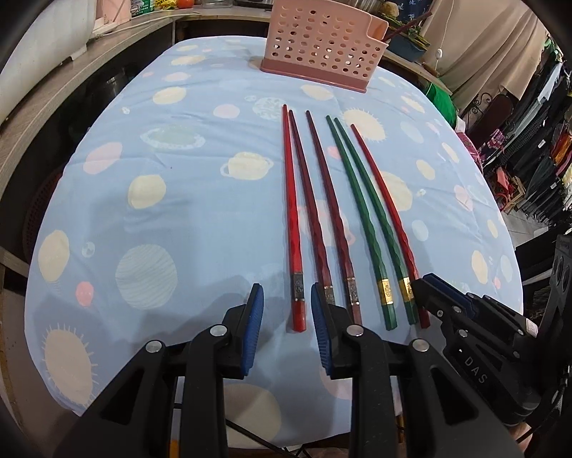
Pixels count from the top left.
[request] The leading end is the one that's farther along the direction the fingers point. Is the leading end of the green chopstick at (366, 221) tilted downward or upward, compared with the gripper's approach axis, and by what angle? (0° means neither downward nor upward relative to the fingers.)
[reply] Up by 49 deg
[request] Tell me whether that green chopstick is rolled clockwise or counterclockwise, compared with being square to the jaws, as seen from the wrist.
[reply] CCW
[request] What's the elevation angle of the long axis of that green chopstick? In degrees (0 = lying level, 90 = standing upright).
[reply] 1 deg
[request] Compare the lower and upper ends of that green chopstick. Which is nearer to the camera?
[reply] Lower
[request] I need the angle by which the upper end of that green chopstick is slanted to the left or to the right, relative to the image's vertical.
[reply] Left by 17 deg
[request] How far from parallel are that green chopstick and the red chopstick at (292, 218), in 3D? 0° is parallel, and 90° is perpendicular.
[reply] 4 deg
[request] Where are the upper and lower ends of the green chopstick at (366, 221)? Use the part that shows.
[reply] (327, 116) and (391, 329)
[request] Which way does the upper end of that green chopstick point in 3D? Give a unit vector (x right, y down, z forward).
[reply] x=-0.12, y=-0.89, z=0.43
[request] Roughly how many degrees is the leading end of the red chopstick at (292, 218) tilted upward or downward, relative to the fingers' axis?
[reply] Up by 49 deg
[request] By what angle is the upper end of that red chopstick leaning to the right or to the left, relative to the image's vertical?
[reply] Left by 4 deg
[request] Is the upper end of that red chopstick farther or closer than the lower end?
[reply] Farther
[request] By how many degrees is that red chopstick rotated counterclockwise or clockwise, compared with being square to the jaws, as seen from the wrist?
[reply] CCW by 3 deg
